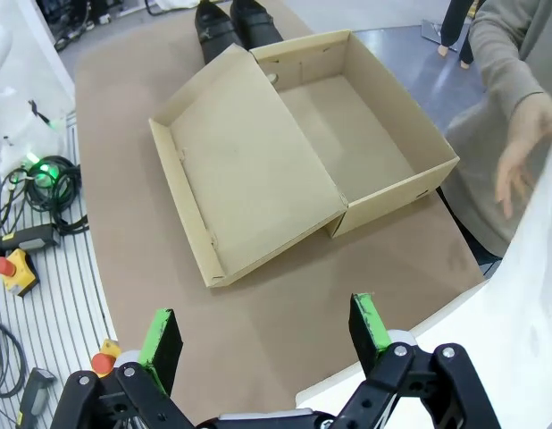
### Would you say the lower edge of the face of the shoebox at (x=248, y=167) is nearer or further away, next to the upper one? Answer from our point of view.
nearer

